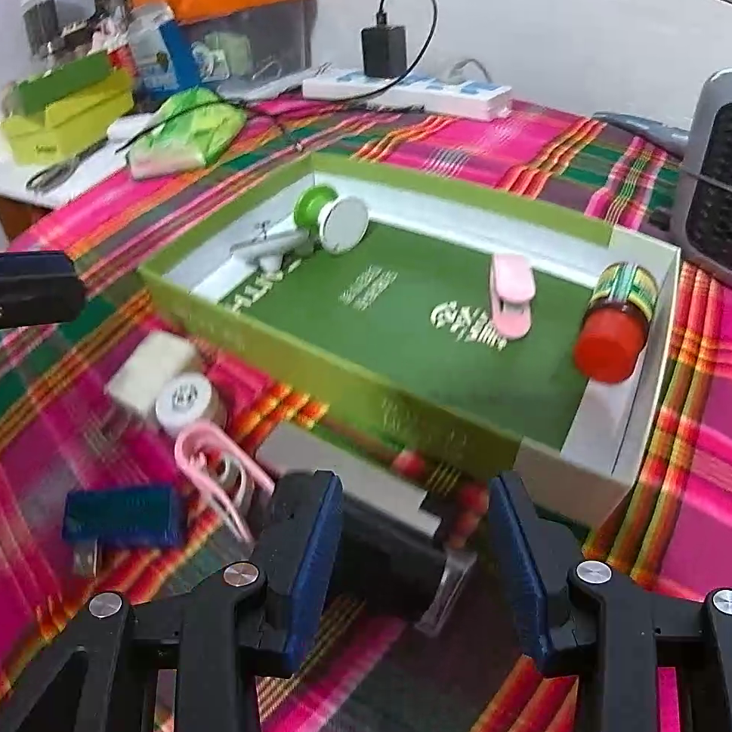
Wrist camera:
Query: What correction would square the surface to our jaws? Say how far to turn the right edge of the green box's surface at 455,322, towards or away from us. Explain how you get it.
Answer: Normal (right, down, forward): [-0.10, -0.65, -0.75]
Line between the fingertips: [1.00, 0.00, -0.10]
Result: Turn it 2° away from us
